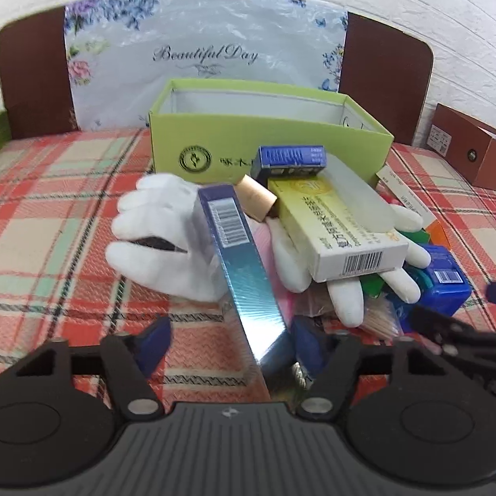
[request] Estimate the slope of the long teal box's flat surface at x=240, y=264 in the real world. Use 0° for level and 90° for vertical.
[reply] 24 degrees
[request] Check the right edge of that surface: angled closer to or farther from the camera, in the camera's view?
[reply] farther from the camera
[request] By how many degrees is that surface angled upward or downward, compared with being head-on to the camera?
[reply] 19 degrees upward
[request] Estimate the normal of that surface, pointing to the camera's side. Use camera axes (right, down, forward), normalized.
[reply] (0.22, -0.37, -0.90)
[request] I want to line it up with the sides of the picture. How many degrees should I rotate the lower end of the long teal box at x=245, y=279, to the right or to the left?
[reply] turn it 20 degrees to the left
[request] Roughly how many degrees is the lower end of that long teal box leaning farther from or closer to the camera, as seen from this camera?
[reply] 14 degrees closer to the camera
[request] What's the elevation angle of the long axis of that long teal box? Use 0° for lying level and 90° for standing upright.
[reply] 22 degrees
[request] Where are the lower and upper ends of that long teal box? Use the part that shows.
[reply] x=280, y=373 and x=209, y=184
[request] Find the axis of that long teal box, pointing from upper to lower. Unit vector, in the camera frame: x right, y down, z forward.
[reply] (0.35, 0.88, -0.31)
